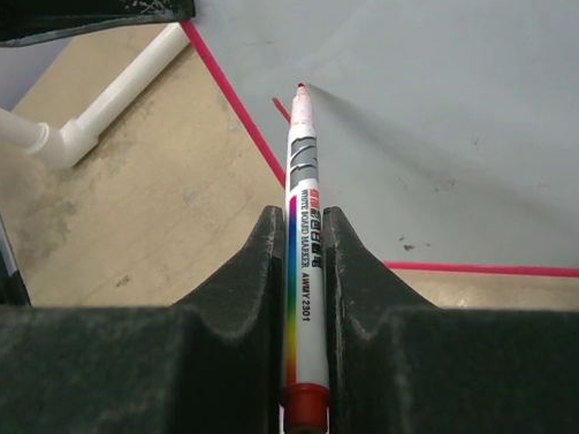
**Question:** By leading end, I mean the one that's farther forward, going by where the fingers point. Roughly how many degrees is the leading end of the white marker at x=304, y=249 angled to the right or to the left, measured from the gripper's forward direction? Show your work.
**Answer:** Ends: upper x=301, y=83; lower x=307, y=433
Axis, lower to upper (right, down, forward): [0.01, -0.64, 0.77]
Fingers: [0.03, -0.79, 0.61]
Result: 1 degree to the left

